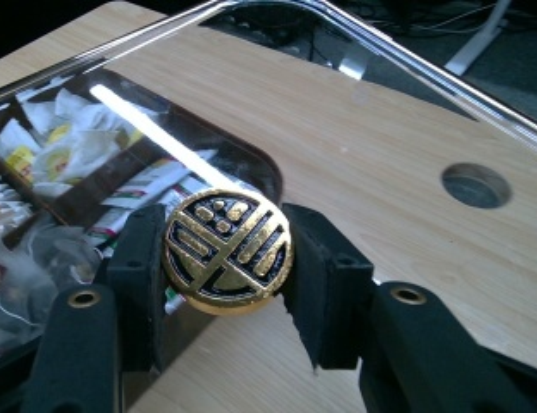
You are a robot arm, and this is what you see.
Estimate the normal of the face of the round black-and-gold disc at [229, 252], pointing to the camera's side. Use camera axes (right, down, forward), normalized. x=0.12, y=-0.51, z=-0.85
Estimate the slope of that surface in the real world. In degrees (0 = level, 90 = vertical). 8 deg
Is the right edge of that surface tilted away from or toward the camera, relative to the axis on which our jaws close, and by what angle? 4 deg toward the camera
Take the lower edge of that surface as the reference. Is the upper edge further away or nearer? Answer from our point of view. Further away
